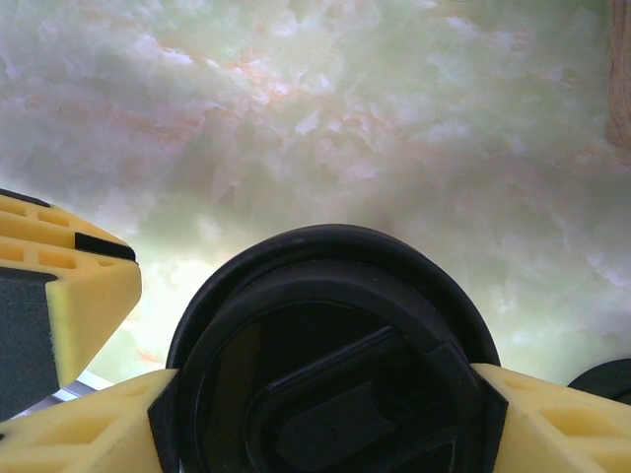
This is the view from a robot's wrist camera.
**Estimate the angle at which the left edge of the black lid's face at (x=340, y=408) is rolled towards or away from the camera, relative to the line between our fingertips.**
away by 8 deg

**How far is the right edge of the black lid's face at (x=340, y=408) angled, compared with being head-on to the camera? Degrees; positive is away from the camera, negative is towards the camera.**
-6

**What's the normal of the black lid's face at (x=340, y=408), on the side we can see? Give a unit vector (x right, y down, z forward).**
x=-0.15, y=0.03, z=-0.99

